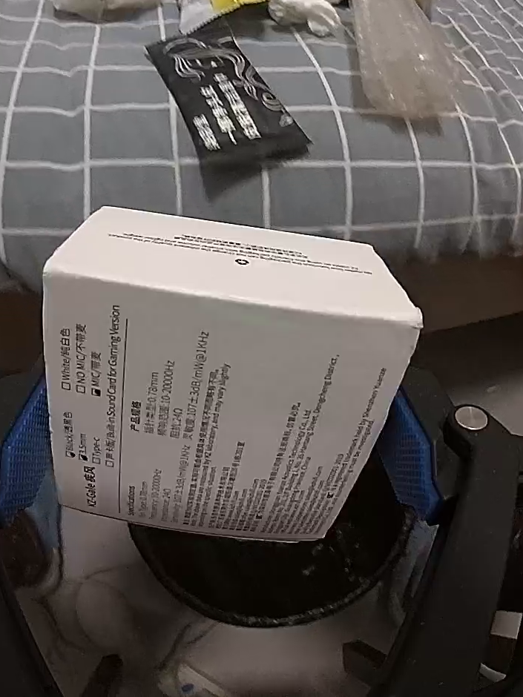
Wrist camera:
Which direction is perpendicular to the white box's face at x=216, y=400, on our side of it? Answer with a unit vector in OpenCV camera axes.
[0.05, 0.51, -0.86]
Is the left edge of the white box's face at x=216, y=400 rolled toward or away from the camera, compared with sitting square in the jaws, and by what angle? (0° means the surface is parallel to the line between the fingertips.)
away from the camera by 4 degrees
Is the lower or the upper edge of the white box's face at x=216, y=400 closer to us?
the upper edge
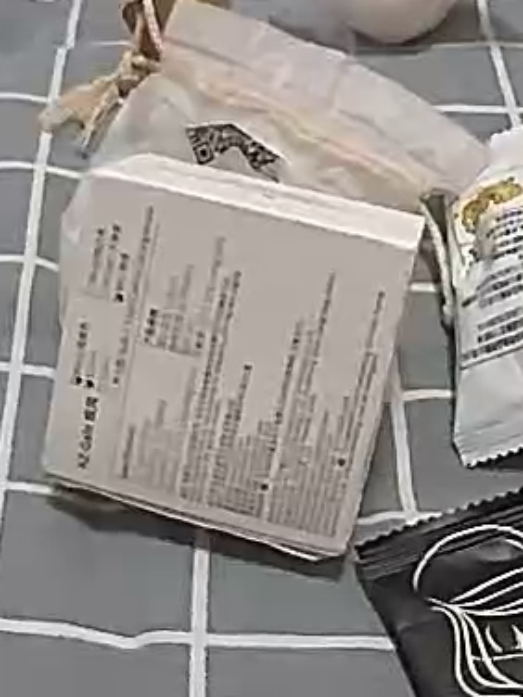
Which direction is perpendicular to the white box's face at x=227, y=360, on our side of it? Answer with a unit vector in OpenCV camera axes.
[-0.18, 0.22, -0.96]
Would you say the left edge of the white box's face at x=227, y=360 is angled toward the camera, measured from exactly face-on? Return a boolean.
false
